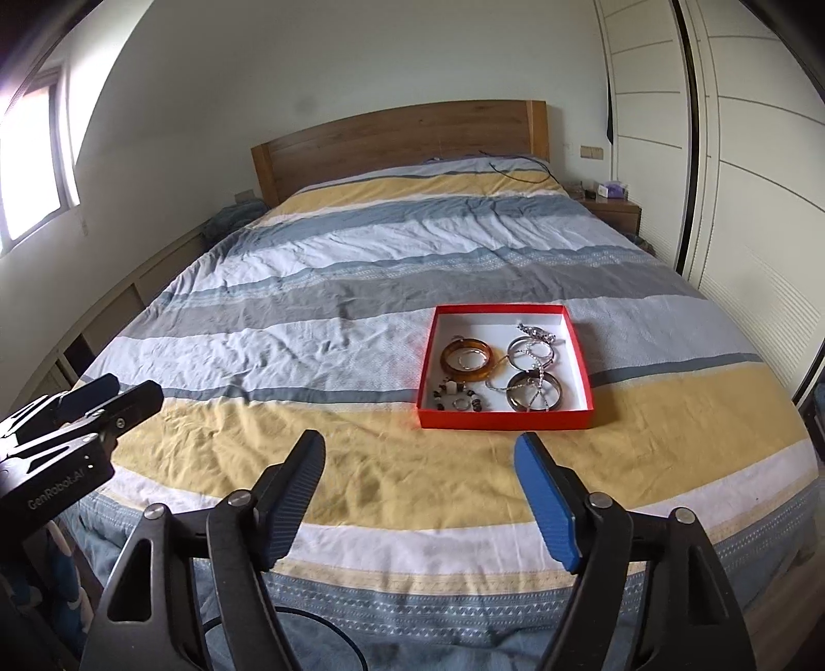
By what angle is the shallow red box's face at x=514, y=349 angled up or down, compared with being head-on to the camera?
48 deg up
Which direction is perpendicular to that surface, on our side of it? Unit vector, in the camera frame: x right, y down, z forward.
(-0.16, -0.77, -0.62)
